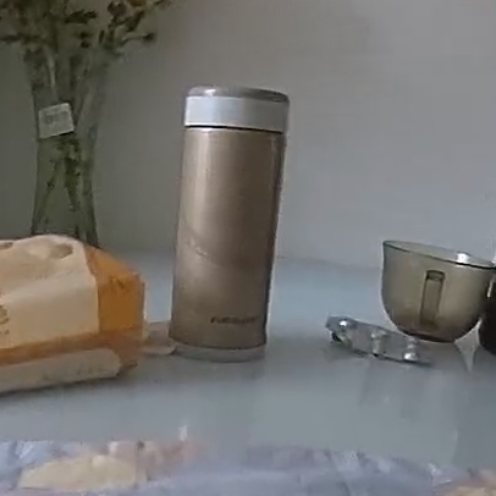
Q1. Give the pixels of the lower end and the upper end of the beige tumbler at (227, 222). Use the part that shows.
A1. (213, 359) and (241, 87)

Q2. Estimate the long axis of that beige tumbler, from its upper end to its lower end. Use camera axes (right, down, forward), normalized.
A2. [-0.10, 0.99, 0.12]

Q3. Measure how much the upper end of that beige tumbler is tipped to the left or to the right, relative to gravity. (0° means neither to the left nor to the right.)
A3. 0 deg

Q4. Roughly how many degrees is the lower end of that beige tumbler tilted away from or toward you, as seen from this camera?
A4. 5 deg away from me

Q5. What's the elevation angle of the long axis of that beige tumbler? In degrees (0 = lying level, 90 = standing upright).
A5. 89 deg

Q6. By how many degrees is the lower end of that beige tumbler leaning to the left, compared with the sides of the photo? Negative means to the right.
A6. 6

